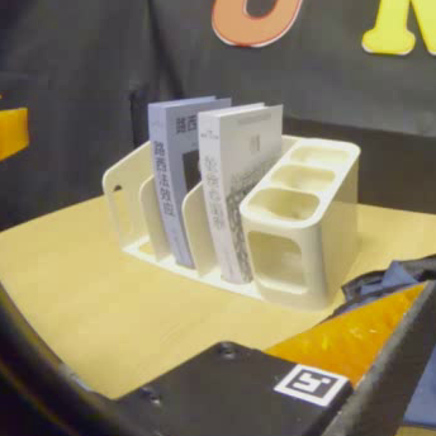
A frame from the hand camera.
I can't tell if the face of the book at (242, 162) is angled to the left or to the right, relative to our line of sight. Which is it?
Right.
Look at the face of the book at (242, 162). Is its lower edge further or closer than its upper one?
Further.
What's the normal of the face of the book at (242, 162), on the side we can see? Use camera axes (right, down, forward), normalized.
[0.85, 0.12, -0.51]
